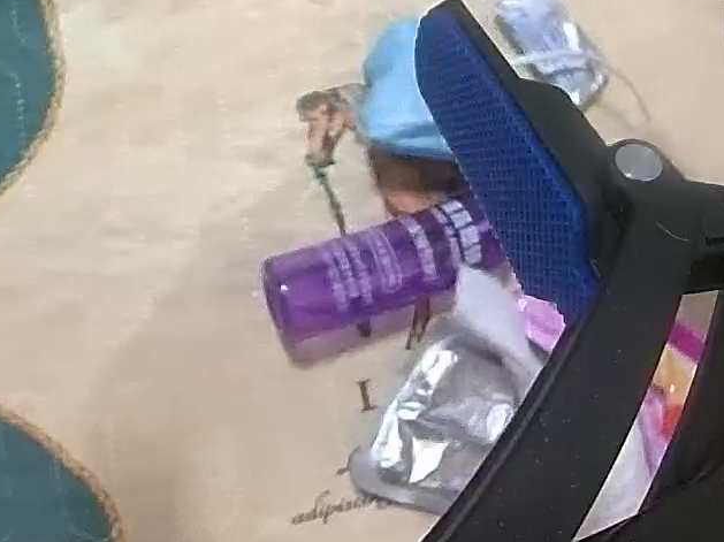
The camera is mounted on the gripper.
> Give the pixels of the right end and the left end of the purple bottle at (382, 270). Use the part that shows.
(491, 219) and (269, 313)
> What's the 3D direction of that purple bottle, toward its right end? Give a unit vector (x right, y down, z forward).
[0.90, -0.36, 0.24]
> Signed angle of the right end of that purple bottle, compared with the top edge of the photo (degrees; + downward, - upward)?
-23
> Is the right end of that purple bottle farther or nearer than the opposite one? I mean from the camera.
Farther.
